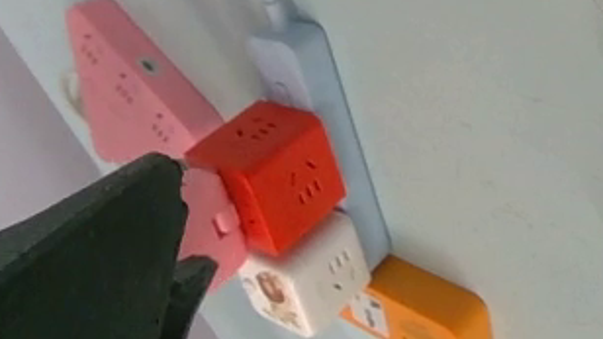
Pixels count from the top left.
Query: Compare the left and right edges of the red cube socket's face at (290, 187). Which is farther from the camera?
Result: Right.
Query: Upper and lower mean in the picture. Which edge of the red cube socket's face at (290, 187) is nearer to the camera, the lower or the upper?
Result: Upper.
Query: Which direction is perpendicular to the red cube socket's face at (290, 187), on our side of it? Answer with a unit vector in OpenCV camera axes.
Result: (0.64, 0.22, -0.73)
